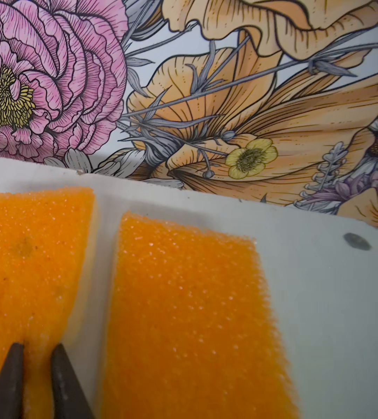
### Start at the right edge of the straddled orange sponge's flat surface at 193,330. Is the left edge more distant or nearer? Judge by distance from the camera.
Nearer.

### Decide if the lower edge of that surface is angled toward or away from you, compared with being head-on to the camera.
Toward.

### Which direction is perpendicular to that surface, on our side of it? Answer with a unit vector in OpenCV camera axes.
(0.38, -0.61, -0.69)

